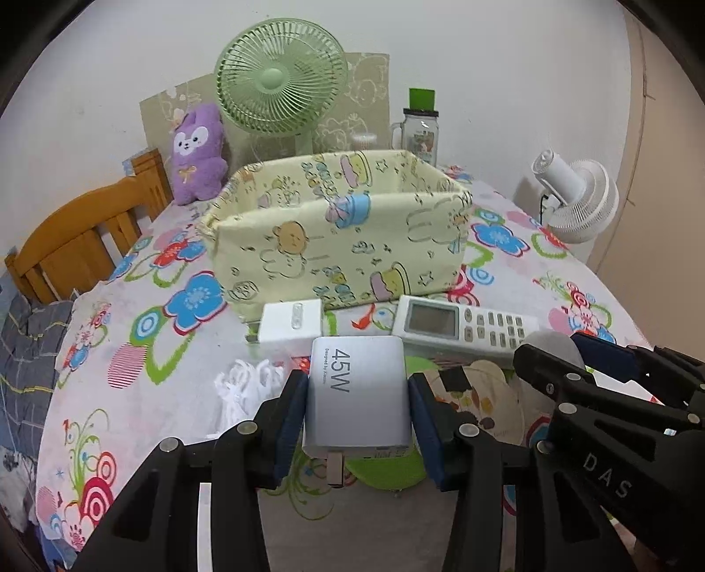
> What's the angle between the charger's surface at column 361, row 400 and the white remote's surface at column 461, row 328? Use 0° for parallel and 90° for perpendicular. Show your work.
Normal (right, down, forward): [-0.03, -0.73, -0.68]
Other normal: [-0.06, -0.75, -0.65]
Result: 3°
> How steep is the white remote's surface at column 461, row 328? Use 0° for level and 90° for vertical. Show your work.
Normal (right, down, forward): [-0.06, -0.75, -0.65]
Up: [-0.04, -0.76, -0.65]
Result: 1°
